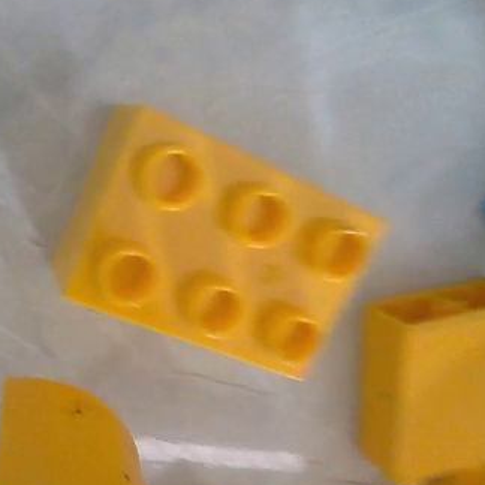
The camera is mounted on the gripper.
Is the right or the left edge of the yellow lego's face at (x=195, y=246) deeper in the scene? the right edge
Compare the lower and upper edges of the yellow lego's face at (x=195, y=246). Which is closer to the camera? the upper edge
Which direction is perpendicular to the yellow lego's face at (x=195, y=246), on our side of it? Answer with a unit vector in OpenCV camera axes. (0.41, 0.26, -0.88)
